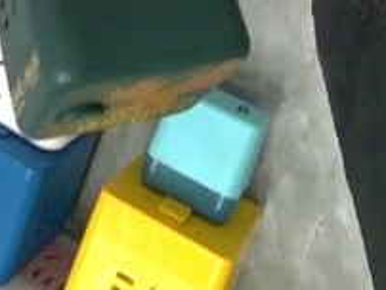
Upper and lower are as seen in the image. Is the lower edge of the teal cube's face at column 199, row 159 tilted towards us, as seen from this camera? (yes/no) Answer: No.
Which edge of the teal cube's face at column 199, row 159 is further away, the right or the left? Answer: Left.
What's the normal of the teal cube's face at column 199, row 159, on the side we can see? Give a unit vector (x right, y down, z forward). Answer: [-0.25, 0.21, -0.95]
